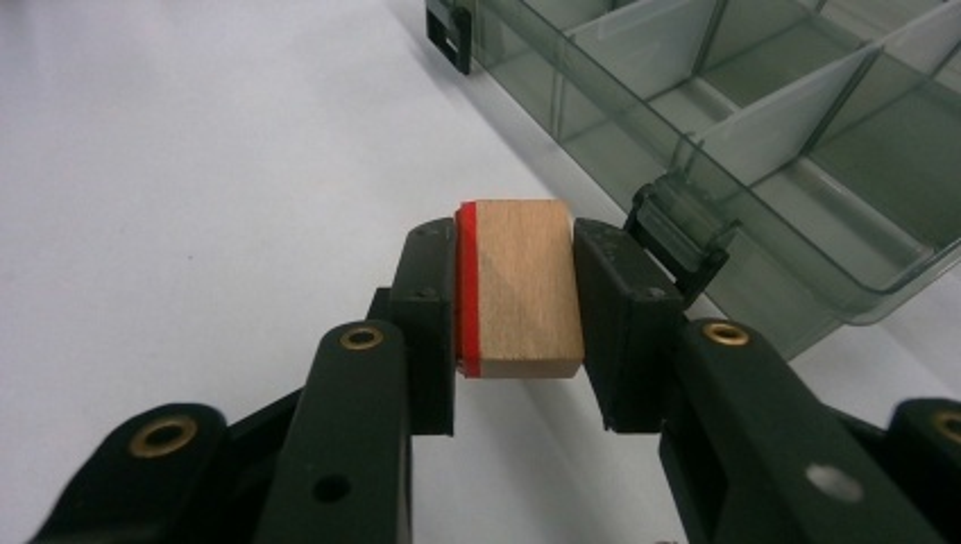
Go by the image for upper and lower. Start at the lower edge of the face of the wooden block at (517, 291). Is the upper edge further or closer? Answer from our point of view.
Further.
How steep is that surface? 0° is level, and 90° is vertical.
8 deg.
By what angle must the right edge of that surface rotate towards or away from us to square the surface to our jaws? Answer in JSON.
{"turn": "away", "degrees": 1}
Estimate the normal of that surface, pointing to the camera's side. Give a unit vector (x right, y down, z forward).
[-0.02, -0.38, -0.92]
